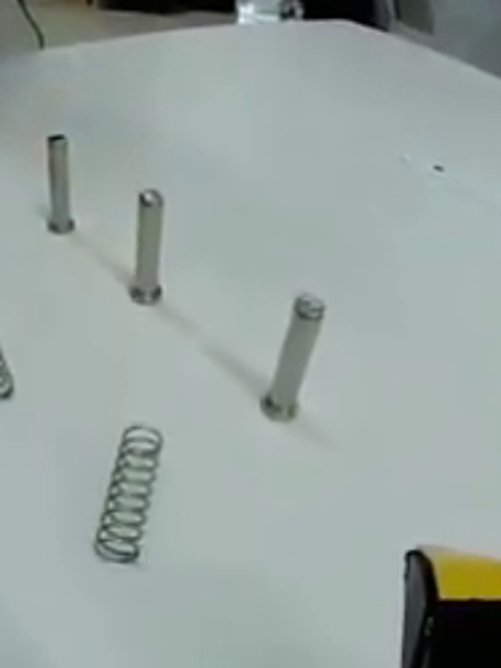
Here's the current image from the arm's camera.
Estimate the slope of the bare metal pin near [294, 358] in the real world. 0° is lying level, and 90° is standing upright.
89°
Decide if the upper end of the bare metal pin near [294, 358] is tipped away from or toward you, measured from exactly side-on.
toward
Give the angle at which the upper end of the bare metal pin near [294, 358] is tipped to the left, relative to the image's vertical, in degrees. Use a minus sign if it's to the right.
-18
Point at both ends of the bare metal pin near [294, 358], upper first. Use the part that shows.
[314, 295] and [274, 419]
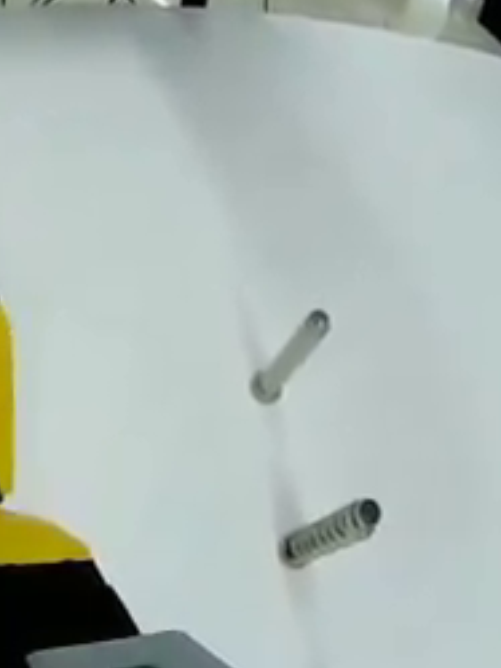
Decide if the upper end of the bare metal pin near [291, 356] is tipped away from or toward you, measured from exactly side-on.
toward
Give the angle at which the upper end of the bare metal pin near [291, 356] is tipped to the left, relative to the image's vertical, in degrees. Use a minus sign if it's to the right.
-39
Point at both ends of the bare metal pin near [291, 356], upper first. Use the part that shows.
[326, 312] and [255, 398]
